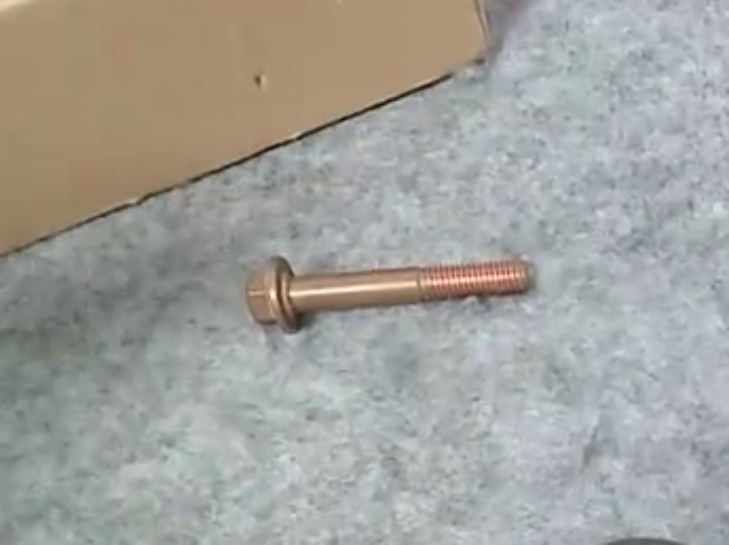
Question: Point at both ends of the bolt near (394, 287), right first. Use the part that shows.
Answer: (531, 275) and (245, 299)

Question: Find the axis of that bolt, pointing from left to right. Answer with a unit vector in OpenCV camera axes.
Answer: x=0.97, y=-0.12, z=-0.21

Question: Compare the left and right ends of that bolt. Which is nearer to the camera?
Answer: right

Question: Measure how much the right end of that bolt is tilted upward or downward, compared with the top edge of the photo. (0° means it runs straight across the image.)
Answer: up by 5 deg

